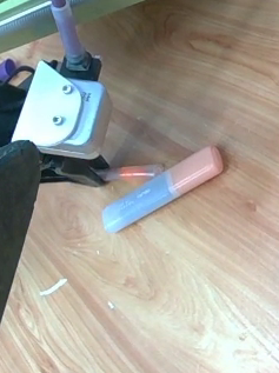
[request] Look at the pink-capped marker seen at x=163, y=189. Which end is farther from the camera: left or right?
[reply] The left end.
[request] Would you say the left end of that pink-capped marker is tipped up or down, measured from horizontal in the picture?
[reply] Down.
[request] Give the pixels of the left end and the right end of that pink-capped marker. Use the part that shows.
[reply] x=103, y=225 and x=221, y=155
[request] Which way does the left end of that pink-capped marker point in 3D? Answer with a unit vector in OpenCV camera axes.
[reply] x=-0.72, y=0.44, z=0.54
